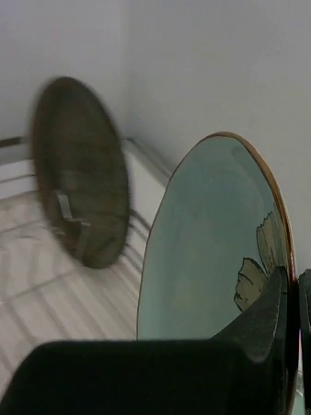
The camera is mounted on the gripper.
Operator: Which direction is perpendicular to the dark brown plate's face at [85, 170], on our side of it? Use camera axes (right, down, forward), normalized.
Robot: [-0.80, 0.17, -0.57]
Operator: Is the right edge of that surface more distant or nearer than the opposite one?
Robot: Nearer
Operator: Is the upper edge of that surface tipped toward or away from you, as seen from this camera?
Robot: Toward me
